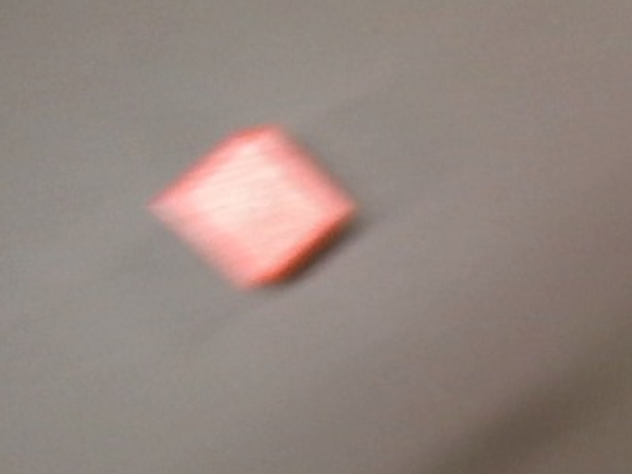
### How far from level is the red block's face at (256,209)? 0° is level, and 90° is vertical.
3°

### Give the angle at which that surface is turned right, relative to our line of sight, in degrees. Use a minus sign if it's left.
-8

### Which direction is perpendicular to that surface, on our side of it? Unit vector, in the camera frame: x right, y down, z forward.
x=-0.07, y=-0.02, z=-1.00

